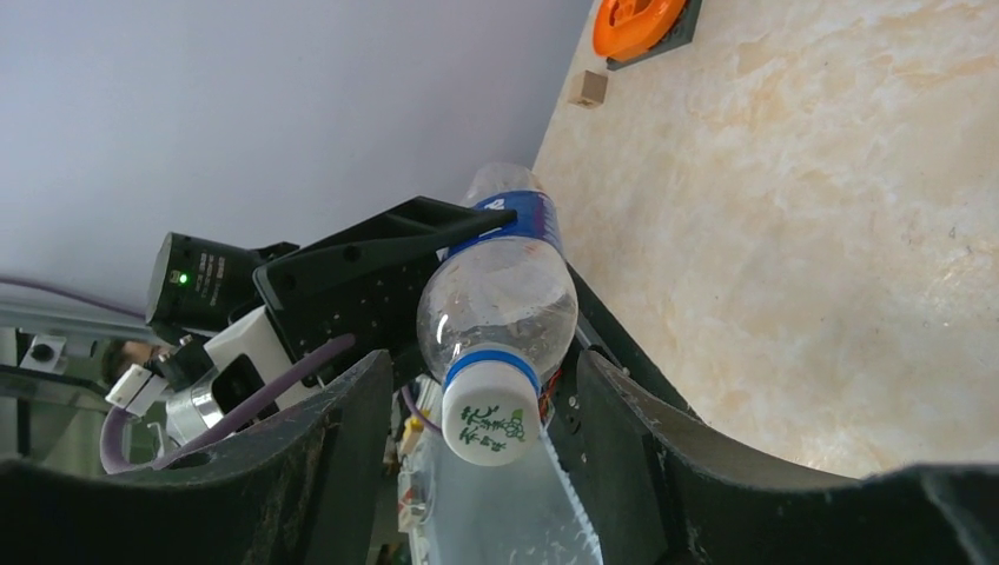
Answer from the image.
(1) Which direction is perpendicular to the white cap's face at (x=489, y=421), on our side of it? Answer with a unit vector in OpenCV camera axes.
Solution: [0.01, 0.31, -0.95]
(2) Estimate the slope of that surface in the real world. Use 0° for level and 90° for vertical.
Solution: 73 deg
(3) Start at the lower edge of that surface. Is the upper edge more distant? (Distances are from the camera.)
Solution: no
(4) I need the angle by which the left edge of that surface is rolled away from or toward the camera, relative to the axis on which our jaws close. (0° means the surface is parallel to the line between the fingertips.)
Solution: 0 deg
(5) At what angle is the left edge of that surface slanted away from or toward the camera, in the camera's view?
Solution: 0 deg
